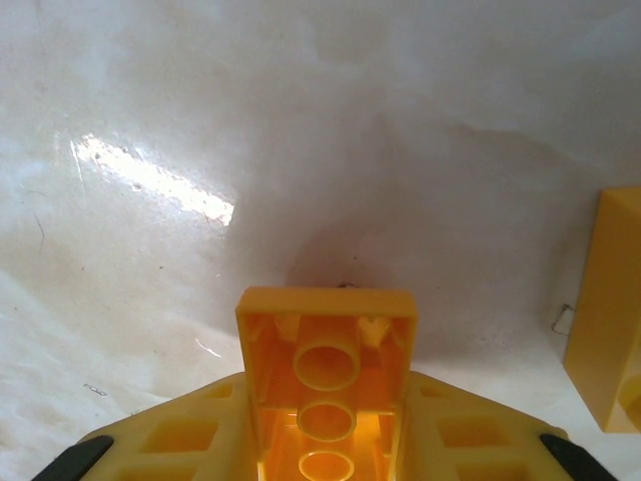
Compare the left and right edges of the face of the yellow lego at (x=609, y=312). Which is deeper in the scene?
The left edge
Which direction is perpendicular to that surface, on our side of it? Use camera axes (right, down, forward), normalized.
x=-0.99, y=0.07, z=0.10
